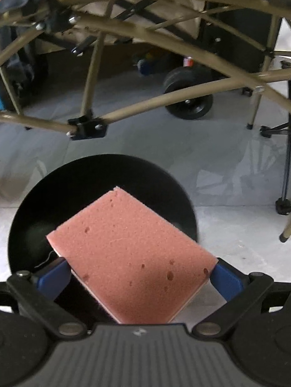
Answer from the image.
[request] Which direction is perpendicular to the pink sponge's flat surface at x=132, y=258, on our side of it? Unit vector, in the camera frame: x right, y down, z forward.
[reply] x=0.00, y=-0.72, z=-0.69
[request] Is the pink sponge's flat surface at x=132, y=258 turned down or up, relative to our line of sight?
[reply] Up.
